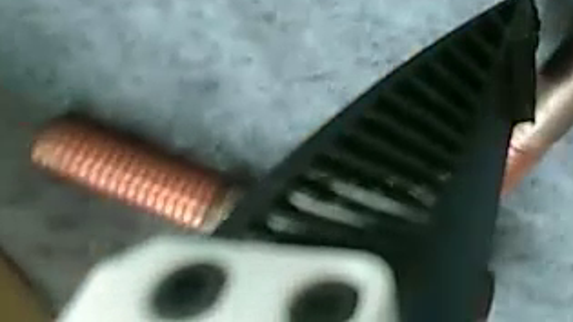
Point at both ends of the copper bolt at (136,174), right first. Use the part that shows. (229,212) and (38,132)
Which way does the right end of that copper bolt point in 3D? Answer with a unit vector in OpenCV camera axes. x=0.90, y=0.43, z=-0.03
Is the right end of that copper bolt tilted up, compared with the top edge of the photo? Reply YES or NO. NO
